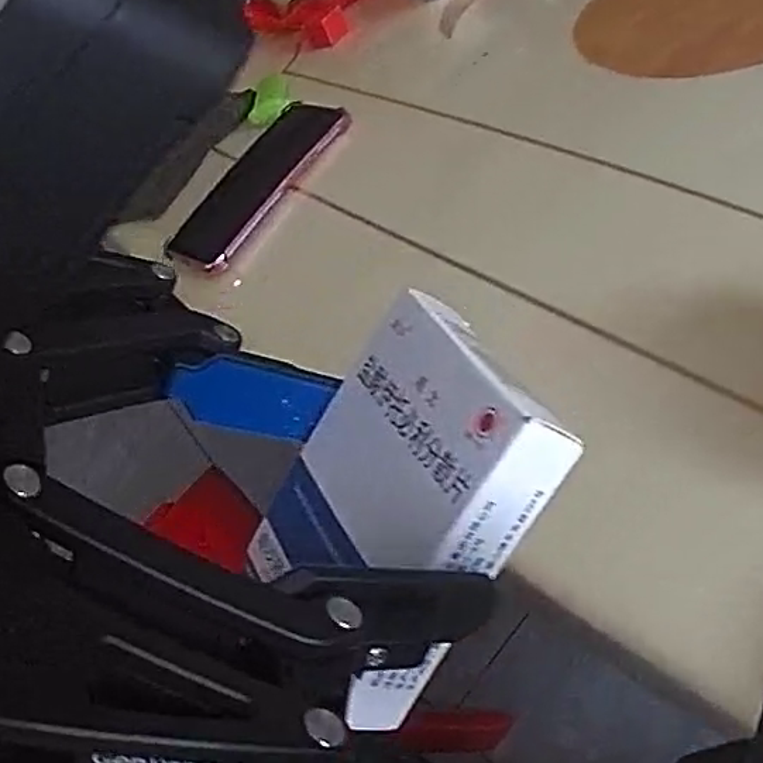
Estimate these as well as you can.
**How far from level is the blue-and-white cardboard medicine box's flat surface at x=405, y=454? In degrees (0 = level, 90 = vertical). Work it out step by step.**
Normal (right, down, forward): x=-0.71, y=-0.33, z=-0.62
Up: x=-0.50, y=-0.57, z=-0.65
Result: 18°

